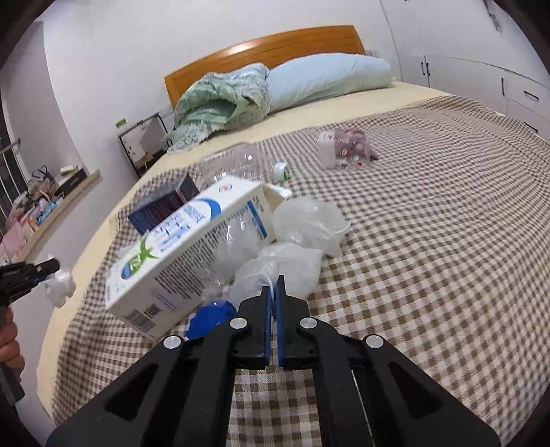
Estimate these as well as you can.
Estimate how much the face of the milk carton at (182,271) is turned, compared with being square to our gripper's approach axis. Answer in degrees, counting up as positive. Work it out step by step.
Normal (right, down, forward): [0.61, 0.28, -0.75]
Fingers: [-0.01, -0.23, 0.97]
Result: -7
